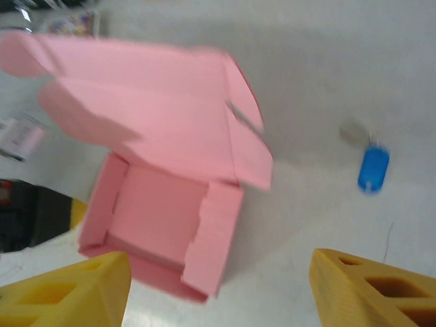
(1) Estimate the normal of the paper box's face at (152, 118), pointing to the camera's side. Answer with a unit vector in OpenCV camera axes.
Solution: (-0.28, 0.85, -0.45)
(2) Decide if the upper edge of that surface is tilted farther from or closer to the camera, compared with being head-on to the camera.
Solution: closer
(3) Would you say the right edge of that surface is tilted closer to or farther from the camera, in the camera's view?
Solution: closer
